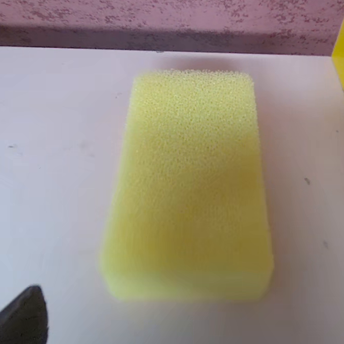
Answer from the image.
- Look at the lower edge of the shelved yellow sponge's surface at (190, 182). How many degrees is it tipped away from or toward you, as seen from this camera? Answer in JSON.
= {"direction": "toward", "degrees": 33}
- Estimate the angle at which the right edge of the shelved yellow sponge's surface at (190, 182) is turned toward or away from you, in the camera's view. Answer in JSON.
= {"direction": "toward", "degrees": 1}
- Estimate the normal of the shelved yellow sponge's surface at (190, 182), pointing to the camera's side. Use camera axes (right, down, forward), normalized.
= (-0.05, -0.56, -0.82)
